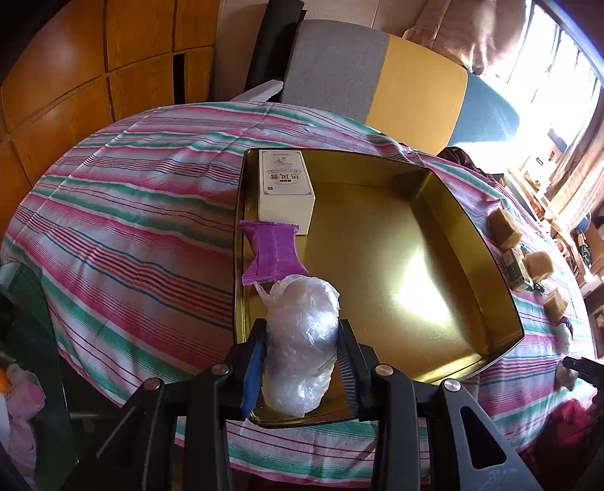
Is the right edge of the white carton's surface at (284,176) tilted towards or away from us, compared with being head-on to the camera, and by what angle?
7 deg away
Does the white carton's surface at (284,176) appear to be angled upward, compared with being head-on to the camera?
yes
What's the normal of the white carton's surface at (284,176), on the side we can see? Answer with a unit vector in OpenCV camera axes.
[0.12, -0.63, -0.77]
